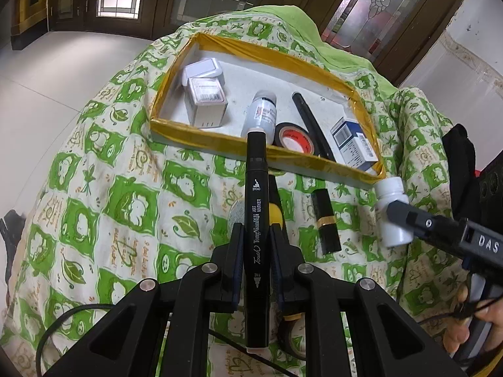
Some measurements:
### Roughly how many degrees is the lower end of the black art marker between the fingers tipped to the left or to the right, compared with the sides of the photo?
0 degrees.

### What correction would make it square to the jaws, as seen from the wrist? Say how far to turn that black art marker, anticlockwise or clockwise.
0 degrees.

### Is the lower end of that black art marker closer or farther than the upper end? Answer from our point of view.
Closer.

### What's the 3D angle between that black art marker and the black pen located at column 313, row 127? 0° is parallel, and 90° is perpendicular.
13 degrees.

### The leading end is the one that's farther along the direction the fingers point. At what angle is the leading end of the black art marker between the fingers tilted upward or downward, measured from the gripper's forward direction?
Up by 49 degrees.

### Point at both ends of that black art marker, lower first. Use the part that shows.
column 257, row 347 and column 256, row 129

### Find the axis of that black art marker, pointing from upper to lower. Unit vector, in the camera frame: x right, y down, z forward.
(0.00, 0.93, -0.37)

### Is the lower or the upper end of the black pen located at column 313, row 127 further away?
Upper.

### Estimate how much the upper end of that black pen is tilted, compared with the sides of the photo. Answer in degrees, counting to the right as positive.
-26

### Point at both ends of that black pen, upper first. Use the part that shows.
column 295, row 92 and column 329, row 163

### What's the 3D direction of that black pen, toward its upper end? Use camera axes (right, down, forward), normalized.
(-0.22, -0.91, 0.36)

